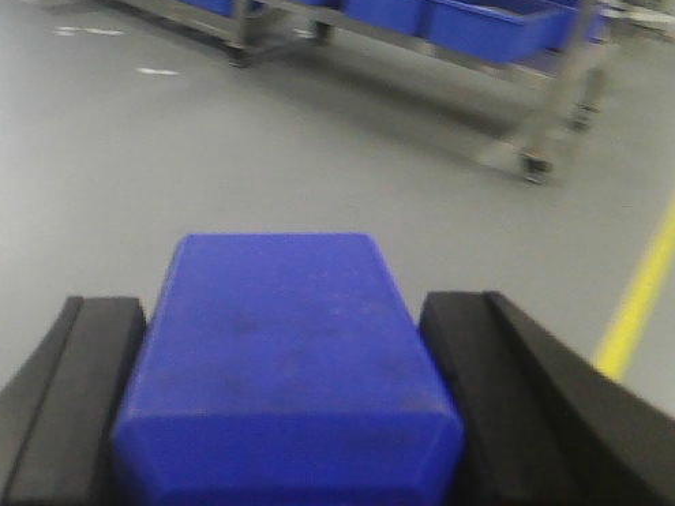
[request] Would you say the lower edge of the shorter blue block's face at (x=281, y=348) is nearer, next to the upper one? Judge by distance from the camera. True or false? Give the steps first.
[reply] Normal (right, down, forward): (0.08, -0.86, -0.51)
Result: True.
